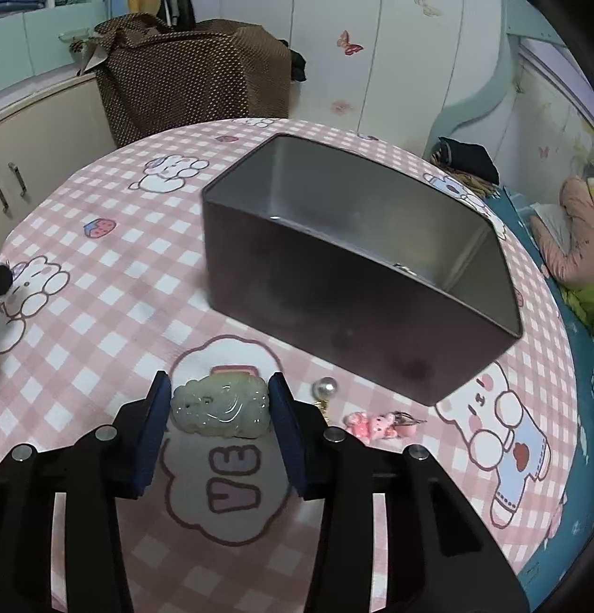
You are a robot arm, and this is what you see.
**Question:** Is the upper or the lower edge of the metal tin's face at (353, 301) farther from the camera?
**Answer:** lower

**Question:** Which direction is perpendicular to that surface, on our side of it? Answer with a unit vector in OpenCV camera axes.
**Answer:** x=-0.34, y=0.69, z=-0.63

